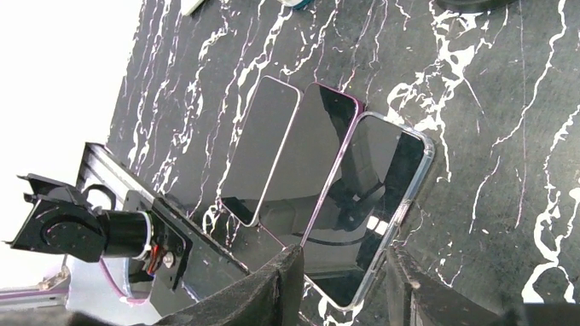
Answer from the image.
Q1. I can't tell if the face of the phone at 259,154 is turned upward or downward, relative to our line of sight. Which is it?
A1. Up

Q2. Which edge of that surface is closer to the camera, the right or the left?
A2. Right

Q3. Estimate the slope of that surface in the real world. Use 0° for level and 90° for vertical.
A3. 3°

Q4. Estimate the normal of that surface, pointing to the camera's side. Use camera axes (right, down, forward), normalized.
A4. (-0.76, -0.15, -0.64)

